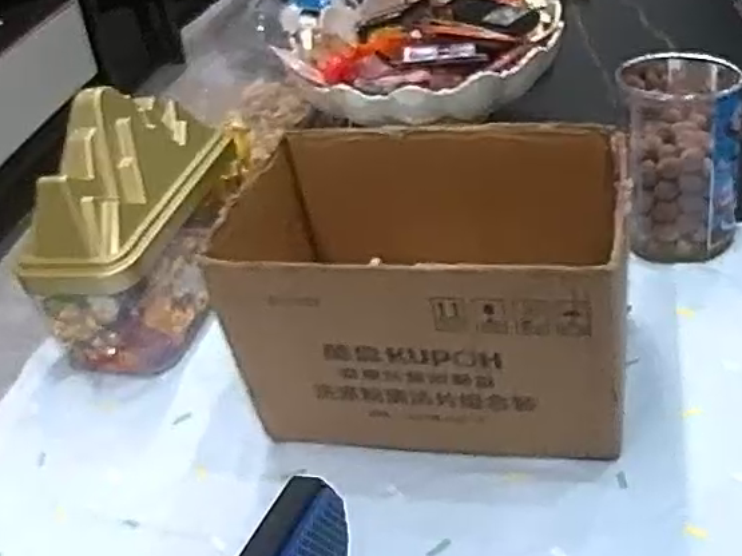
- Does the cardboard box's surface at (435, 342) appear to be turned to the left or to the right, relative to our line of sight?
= left
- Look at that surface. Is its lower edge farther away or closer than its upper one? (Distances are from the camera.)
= farther away
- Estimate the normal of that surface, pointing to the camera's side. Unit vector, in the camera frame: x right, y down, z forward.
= [-0.28, 0.63, -0.73]
